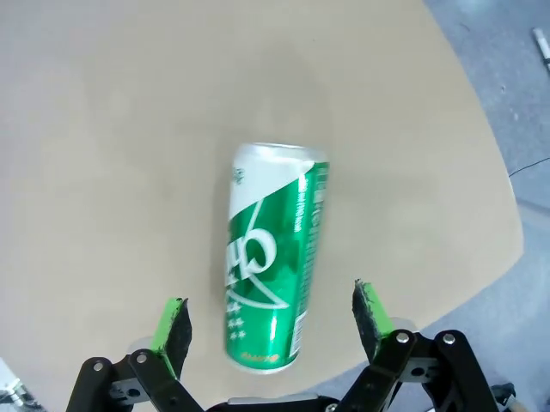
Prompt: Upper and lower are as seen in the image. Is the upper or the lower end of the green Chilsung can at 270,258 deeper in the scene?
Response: The lower end.

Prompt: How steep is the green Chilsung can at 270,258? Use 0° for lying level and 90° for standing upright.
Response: 0°.

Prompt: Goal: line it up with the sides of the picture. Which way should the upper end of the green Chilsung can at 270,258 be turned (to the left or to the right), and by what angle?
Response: Turn it 6° to the left.

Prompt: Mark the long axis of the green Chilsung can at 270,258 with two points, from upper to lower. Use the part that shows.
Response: 282,144 and 259,372

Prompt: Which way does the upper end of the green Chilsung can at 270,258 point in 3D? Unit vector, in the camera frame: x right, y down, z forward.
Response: [0.10, -0.97, -0.21]

